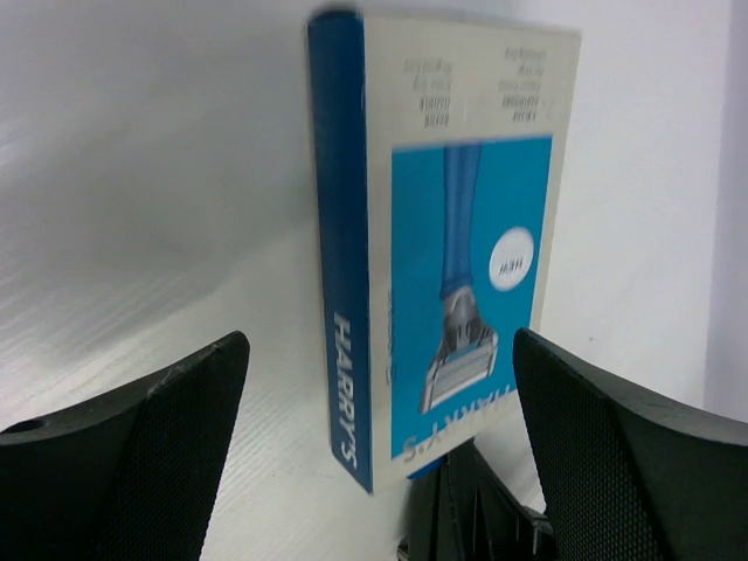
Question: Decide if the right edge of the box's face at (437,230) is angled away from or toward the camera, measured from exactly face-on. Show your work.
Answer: Normal (right, down, forward): [0.57, 0.29, -0.77]
Result: away

